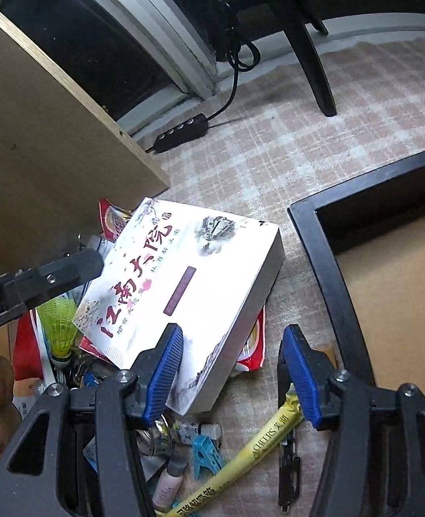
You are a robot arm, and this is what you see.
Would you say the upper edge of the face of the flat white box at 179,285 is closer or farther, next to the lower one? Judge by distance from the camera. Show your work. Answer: Normal (right, down, forward): [-0.37, -0.36, -0.86]
Result: farther
